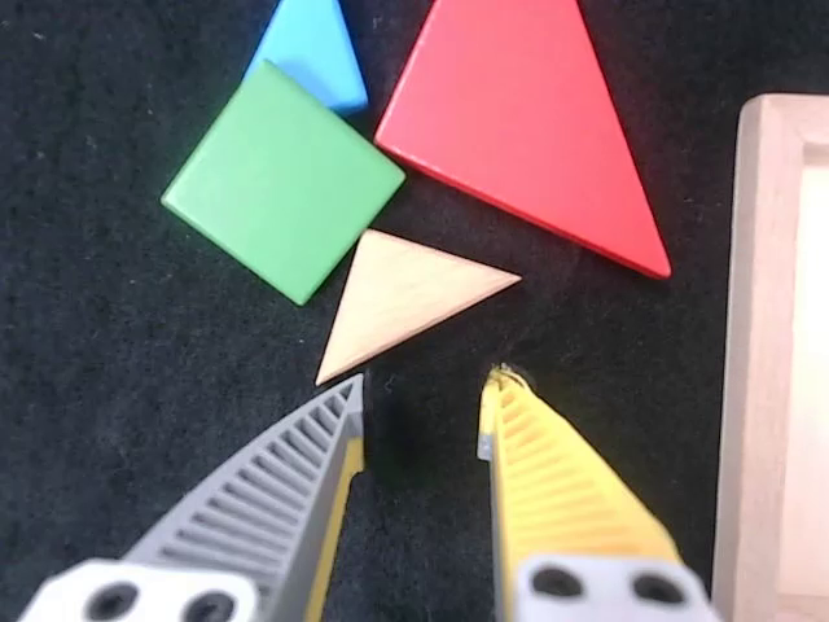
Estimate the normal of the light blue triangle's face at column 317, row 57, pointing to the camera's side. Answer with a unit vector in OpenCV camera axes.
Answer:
(0.02, 0.11, -0.99)
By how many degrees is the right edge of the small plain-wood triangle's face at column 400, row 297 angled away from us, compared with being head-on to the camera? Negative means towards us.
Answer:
0
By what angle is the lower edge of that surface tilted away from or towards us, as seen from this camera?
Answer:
Away from us by 2 degrees
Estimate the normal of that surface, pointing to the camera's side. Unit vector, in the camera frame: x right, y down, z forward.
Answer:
(0.02, 0.05, -1.00)
